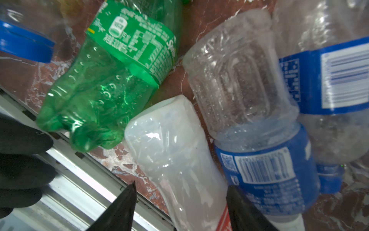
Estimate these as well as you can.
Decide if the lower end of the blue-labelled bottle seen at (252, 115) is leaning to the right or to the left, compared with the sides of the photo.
right

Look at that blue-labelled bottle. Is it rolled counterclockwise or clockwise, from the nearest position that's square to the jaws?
CCW

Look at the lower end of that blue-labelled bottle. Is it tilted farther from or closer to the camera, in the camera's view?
farther

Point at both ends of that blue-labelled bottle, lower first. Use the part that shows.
(292, 230) and (220, 24)

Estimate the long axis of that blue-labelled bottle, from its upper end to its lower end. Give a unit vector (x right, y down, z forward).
(0.39, 0.91, 0.11)

